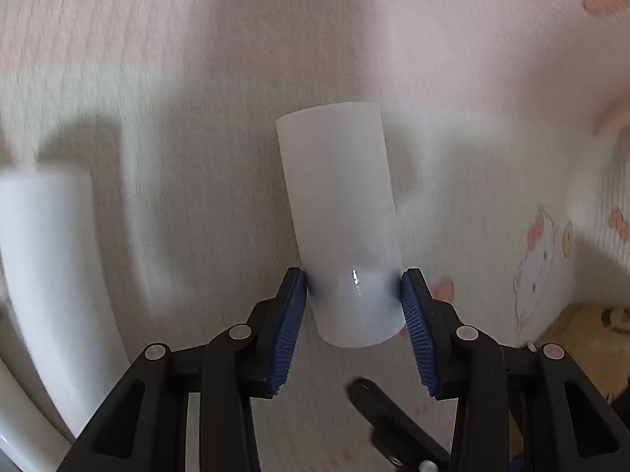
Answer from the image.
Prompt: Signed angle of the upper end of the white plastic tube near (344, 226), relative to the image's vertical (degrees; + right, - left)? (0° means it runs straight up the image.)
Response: -7

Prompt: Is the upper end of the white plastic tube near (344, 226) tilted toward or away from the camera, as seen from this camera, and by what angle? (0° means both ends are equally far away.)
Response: 16 degrees toward the camera.

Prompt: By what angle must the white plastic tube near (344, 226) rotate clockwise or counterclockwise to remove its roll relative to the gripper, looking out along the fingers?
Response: Turn it 7 degrees clockwise.

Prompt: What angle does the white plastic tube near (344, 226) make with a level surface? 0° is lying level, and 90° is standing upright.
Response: 4 degrees.

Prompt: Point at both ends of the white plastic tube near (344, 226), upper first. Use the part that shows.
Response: (330, 104) and (361, 348)

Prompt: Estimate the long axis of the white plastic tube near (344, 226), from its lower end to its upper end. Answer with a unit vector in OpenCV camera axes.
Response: (-0.15, -0.96, -0.25)

